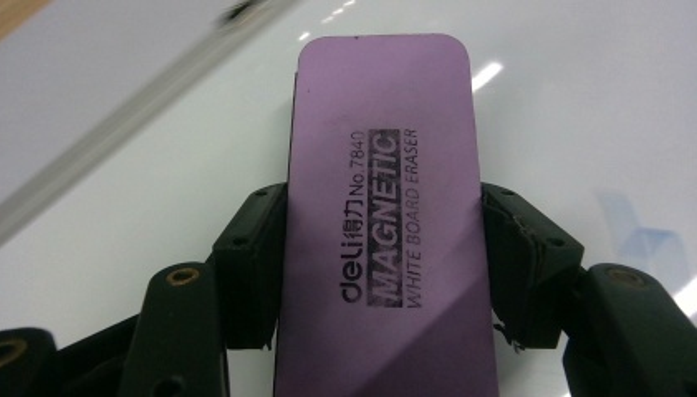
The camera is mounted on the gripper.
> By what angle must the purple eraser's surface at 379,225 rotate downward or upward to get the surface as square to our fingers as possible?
Turn it downward by 33°.
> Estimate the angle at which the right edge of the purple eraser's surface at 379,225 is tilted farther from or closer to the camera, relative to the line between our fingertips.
Closer to the camera by 3°.
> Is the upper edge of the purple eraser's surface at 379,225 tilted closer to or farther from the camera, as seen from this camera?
Farther from the camera.
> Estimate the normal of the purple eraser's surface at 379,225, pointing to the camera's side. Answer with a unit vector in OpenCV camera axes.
(-0.05, -0.27, -0.96)
